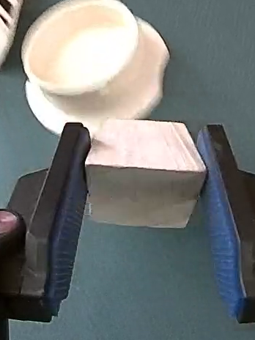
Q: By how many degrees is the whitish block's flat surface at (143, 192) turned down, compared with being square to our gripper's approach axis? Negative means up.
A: 12
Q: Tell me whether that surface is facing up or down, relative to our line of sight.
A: down
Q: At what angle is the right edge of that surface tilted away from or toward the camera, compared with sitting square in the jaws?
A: 6 degrees toward
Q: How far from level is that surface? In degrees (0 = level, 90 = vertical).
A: 69 degrees
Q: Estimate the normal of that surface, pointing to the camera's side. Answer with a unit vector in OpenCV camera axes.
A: x=-0.13, y=0.73, z=-0.67
